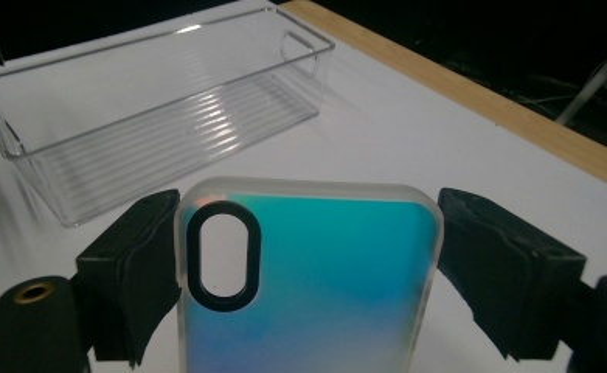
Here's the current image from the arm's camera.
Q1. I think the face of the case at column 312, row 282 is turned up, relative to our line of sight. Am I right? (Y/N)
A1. N

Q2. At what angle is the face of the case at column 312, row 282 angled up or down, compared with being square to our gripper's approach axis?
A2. 1° up

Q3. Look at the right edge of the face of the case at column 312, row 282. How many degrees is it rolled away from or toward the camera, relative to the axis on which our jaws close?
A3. 2° away from the camera

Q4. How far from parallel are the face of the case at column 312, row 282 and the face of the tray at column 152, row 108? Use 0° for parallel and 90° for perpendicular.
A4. 57°

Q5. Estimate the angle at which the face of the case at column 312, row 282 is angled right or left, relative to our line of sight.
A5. 9° right

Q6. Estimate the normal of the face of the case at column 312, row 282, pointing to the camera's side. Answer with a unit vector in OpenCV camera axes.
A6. [0.11, 0.29, -0.95]

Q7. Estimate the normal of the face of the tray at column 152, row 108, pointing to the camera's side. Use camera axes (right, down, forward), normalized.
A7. [0.13, -0.65, -0.75]

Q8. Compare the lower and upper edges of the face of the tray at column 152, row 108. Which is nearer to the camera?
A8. the lower edge

